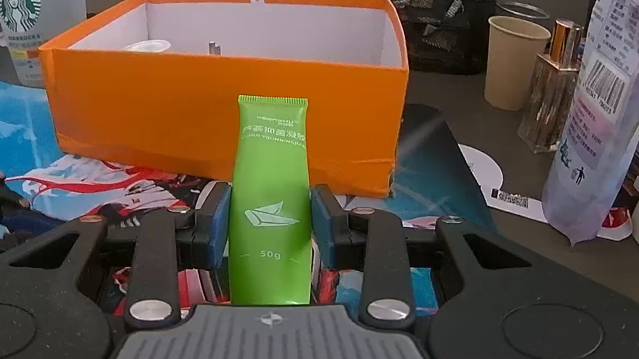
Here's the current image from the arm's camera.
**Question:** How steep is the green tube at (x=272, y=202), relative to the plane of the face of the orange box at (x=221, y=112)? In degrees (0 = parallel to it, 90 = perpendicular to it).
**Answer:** 74°.

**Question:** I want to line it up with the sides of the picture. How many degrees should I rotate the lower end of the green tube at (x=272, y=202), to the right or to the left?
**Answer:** Turn it right by 4°.

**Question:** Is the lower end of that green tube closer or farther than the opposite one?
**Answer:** Closer.

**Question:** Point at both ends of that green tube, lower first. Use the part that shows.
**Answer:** (x=265, y=306) and (x=278, y=96)

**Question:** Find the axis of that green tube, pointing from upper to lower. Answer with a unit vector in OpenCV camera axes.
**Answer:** x=0.03, y=0.80, z=-0.60

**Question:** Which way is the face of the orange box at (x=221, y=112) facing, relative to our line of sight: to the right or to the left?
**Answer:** Left.

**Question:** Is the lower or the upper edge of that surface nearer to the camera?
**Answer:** Upper.

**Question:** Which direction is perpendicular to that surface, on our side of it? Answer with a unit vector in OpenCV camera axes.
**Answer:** x=-0.10, y=0.62, z=-0.78

